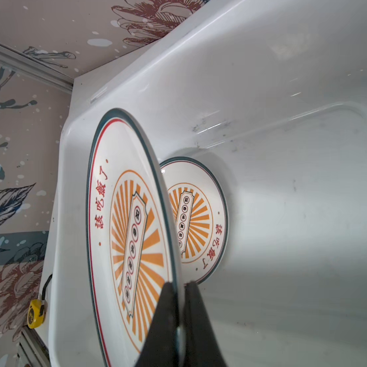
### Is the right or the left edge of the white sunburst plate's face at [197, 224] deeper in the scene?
left

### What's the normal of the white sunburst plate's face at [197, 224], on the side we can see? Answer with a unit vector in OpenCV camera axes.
(-0.65, -0.13, -0.75)

